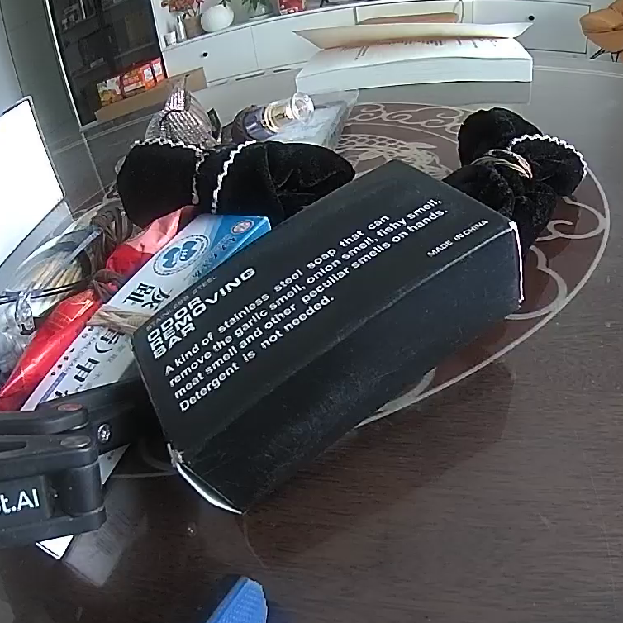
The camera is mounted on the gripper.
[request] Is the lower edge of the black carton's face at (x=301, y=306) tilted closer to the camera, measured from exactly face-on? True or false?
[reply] true
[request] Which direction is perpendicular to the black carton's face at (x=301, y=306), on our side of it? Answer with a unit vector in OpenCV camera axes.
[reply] [-0.34, -0.66, -0.67]
